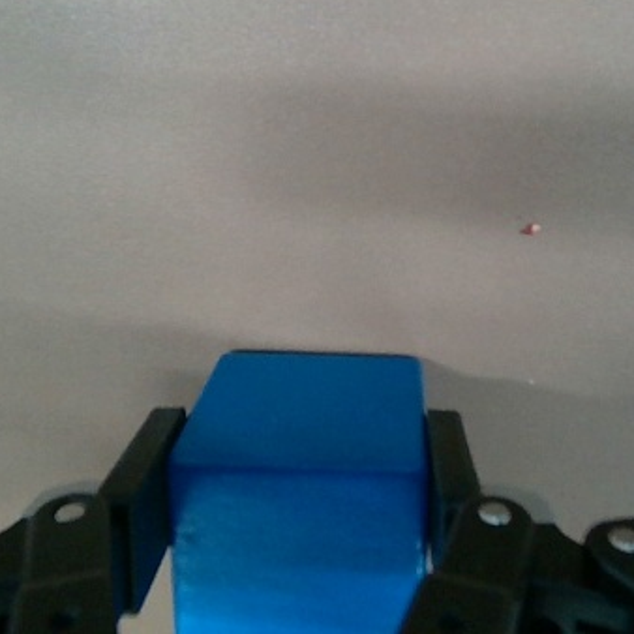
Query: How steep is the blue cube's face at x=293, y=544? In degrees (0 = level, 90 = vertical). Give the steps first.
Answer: Normal (right, down, forward): [-0.08, 0.32, -0.94]
Up: [-0.12, 0.39, -0.91]
Result: 5 degrees
